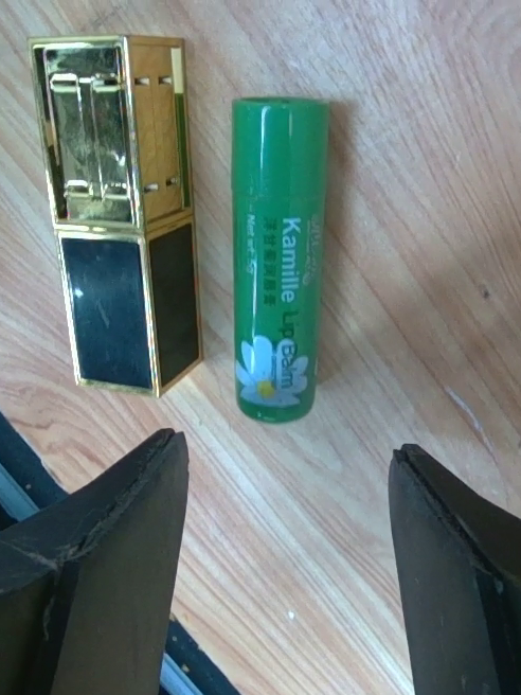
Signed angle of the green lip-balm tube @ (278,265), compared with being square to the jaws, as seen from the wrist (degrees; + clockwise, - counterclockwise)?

2

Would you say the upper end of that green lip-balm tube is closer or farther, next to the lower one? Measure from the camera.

Closer.

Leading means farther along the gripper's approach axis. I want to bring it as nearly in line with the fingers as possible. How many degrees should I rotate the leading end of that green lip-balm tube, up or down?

Turn it down by 63 degrees.

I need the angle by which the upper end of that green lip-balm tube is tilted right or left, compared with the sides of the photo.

0 degrees.

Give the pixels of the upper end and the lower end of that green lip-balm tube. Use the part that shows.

(280,97) and (277,422)

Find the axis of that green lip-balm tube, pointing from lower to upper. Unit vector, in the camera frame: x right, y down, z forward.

(0.00, -0.93, -0.36)

